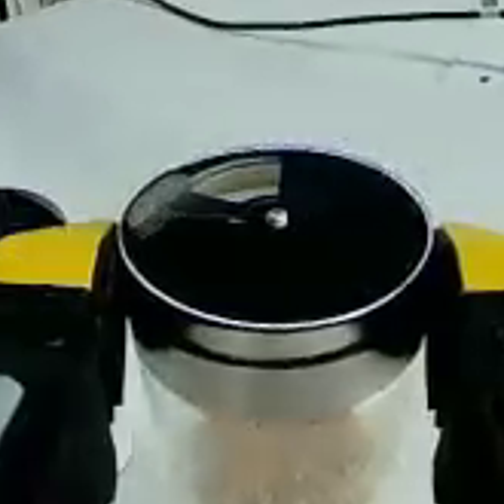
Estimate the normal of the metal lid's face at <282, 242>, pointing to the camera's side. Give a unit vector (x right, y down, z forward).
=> (-0.02, -0.75, -0.66)
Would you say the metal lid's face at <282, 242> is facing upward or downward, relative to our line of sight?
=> Up
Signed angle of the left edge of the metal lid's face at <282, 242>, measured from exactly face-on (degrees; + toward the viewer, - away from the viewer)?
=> 0
